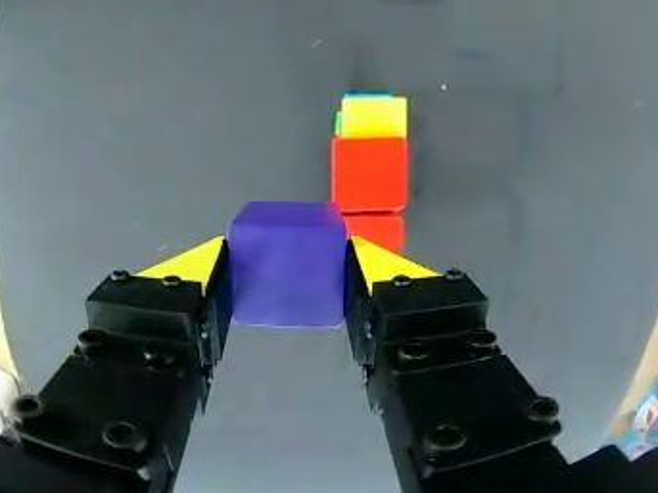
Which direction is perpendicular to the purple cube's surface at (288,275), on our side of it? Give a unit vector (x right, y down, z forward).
(0.07, 0.37, -0.93)
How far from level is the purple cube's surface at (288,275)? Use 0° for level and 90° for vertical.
5°.
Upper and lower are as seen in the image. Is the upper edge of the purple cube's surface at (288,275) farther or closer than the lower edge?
Closer.
